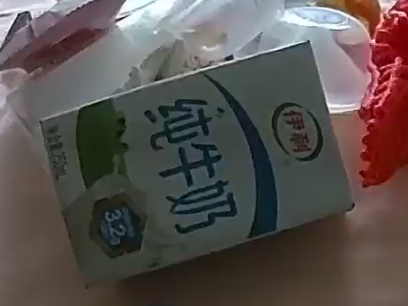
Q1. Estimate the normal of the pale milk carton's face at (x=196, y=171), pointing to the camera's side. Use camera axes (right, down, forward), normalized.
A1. x=-0.12, y=-0.03, z=-0.99

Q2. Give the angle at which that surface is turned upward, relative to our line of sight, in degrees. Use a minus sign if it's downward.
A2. 0

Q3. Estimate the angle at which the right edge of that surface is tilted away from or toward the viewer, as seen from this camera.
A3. 8 degrees toward

